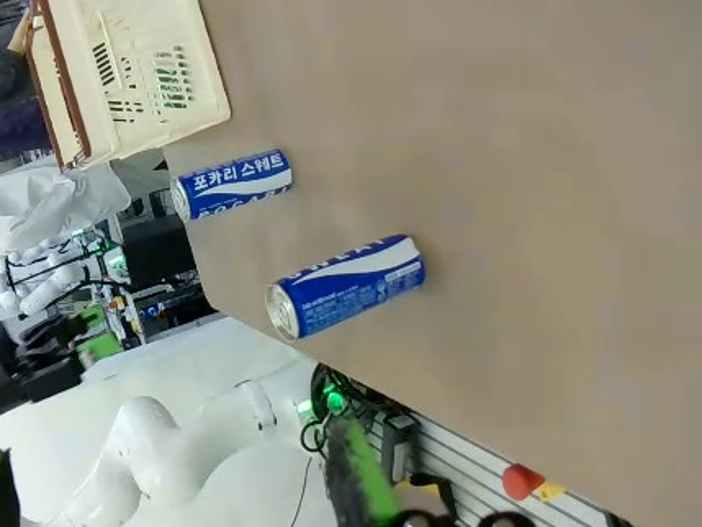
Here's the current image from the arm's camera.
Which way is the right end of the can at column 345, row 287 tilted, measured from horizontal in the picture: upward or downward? up
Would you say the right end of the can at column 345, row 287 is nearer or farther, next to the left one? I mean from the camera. farther
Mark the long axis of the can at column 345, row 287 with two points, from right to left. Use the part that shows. column 419, row 252 and column 271, row 321
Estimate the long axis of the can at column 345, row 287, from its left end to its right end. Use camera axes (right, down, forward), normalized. x=0.81, y=-0.36, z=0.46
